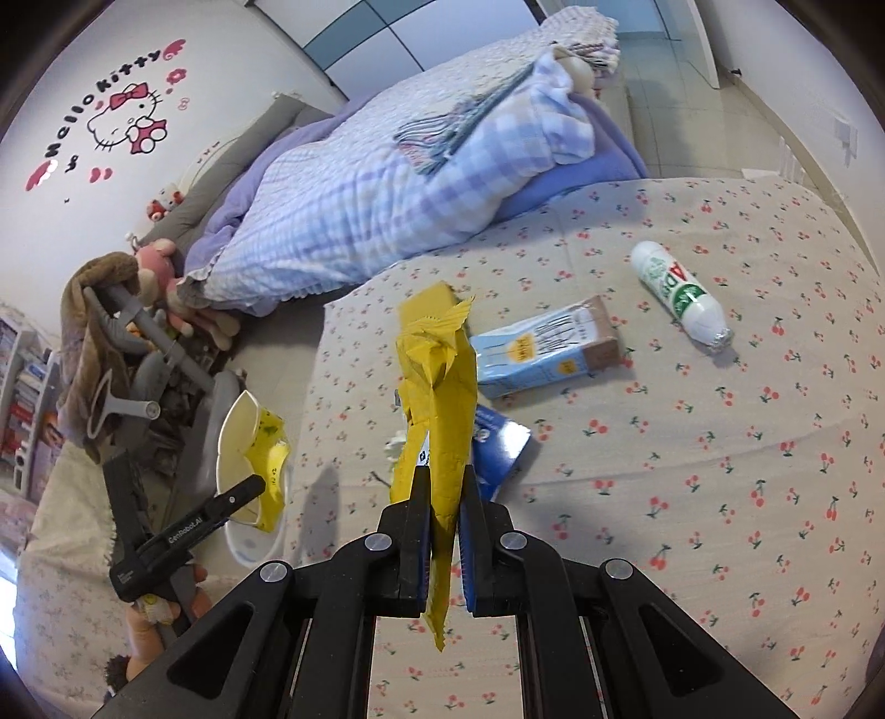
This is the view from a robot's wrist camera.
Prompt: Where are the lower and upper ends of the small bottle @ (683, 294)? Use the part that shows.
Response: (726, 347) and (635, 245)

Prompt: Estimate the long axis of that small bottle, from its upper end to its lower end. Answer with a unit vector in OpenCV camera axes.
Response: [0.28, 0.74, -0.61]

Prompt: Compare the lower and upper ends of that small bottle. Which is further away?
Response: upper

